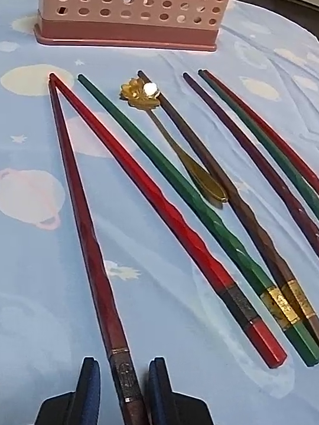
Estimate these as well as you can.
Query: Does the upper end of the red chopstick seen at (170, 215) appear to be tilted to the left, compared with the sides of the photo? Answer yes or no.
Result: yes
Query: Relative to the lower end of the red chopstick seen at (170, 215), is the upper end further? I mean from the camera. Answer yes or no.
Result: yes
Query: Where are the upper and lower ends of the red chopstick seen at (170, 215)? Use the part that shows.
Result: (51, 75) and (280, 364)
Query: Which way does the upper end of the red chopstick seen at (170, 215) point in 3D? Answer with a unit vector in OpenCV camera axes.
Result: x=-0.53, y=-0.69, z=0.50
